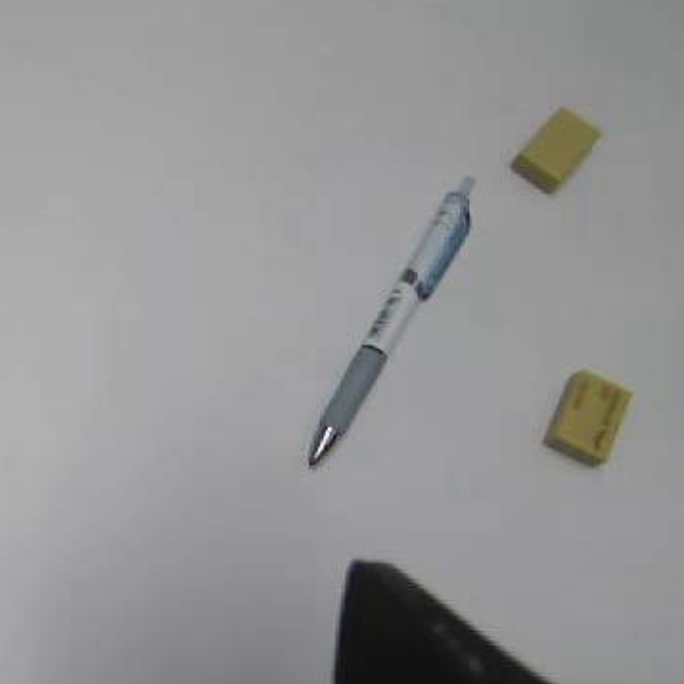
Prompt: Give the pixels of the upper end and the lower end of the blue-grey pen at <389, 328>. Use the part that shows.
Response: <477, 181> and <307, 464>

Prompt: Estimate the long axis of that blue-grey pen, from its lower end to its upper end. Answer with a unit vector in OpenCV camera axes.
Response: (0.46, -0.79, 0.40)

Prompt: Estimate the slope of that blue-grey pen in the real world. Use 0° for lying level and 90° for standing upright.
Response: 0°

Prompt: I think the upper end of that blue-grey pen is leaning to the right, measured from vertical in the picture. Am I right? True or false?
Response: True

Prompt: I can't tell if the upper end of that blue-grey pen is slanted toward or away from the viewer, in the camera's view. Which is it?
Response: Away

